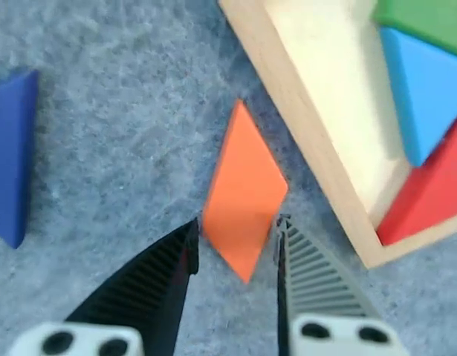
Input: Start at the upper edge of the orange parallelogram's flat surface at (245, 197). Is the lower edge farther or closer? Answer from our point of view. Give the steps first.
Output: Normal (right, down, forward): (0.06, 0.49, -0.87)
Result: Farther
